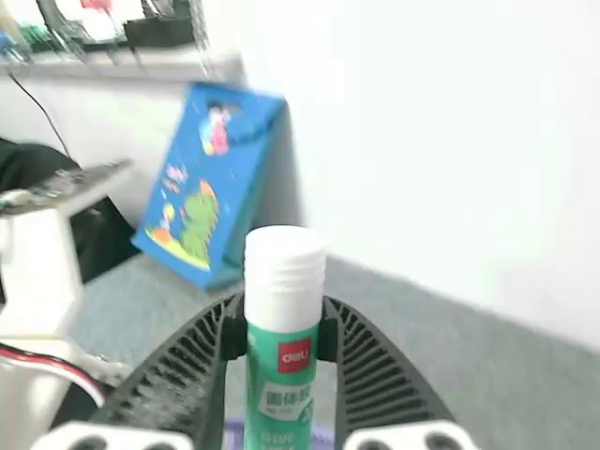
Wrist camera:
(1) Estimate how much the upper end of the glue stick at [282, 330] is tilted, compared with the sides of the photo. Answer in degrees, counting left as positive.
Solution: -2
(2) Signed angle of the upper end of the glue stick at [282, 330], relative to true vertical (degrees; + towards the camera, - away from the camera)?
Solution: -14
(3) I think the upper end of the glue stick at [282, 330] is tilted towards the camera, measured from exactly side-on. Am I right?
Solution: yep
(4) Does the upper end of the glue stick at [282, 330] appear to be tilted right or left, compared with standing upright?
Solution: right
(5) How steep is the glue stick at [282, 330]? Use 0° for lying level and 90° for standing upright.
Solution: 72 degrees
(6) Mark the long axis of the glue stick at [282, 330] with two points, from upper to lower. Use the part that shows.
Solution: [284, 226] and [278, 449]
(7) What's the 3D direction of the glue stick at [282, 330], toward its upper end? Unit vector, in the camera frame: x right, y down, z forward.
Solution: x=0.04, y=-0.96, z=-0.27
